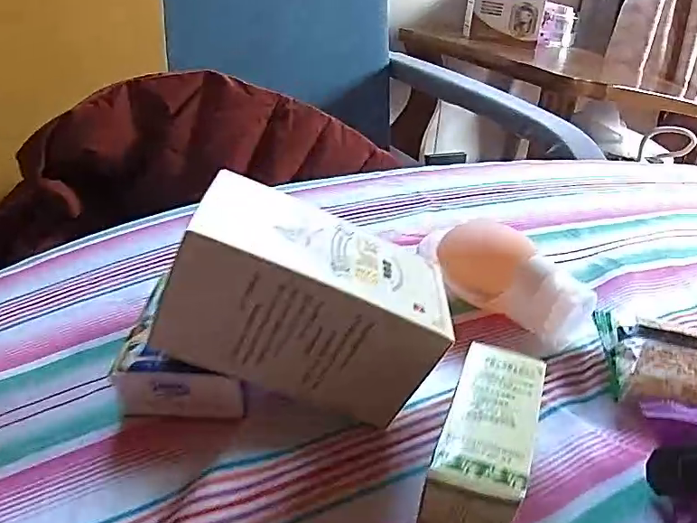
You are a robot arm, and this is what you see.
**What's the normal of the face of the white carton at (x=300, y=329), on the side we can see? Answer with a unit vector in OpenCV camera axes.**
x=0.00, y=0.47, z=-0.88

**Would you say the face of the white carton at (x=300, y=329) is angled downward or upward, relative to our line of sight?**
down

